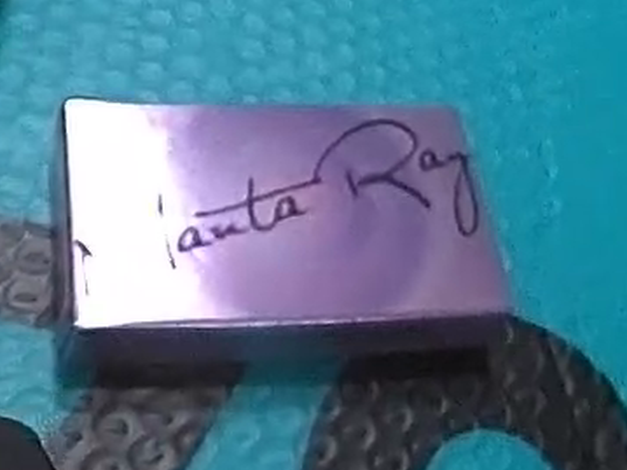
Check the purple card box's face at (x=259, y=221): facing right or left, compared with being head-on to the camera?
right
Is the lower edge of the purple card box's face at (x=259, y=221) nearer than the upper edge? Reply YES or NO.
YES
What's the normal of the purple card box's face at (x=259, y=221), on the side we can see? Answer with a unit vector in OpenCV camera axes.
(0.28, -0.53, -0.80)
